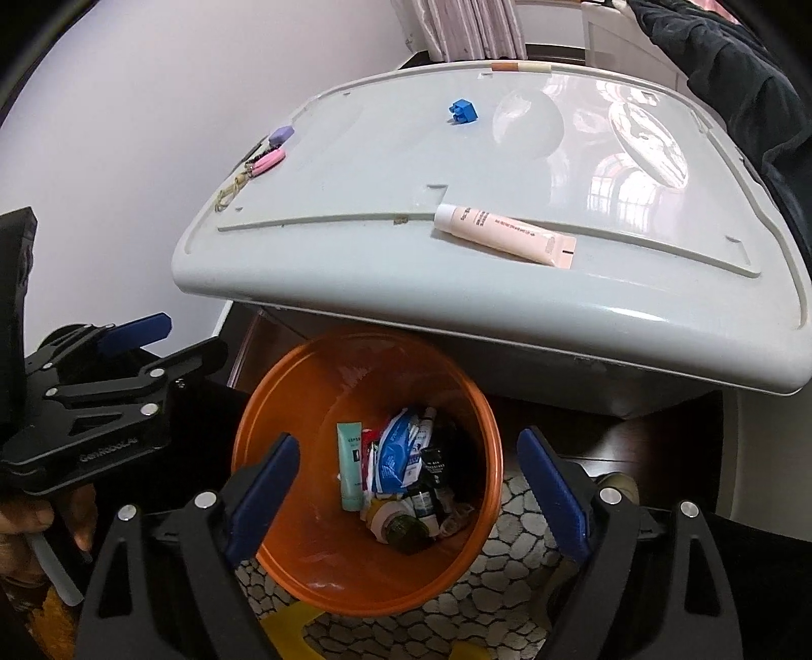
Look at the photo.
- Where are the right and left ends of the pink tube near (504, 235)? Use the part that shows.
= (573, 259) and (434, 215)
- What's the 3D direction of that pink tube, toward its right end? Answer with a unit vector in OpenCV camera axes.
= [0.80, 0.38, -0.46]
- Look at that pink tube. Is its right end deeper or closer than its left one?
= Closer
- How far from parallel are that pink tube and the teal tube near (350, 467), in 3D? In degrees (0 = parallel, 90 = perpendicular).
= 59 degrees
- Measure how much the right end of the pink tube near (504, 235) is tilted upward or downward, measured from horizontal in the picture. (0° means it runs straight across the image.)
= Downward by 18 degrees
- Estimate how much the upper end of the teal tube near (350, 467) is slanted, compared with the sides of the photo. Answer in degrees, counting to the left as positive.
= 2
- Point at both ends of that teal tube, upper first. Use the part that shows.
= (348, 422) and (352, 511)
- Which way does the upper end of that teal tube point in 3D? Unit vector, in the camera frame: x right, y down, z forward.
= [-0.03, -0.96, 0.29]
